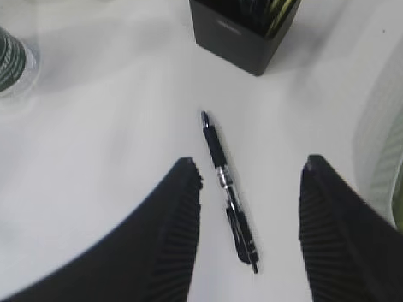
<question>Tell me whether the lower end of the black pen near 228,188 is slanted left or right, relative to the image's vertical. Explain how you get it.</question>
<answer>Ends: lower 254,273; upper 203,111
Result: right</answer>
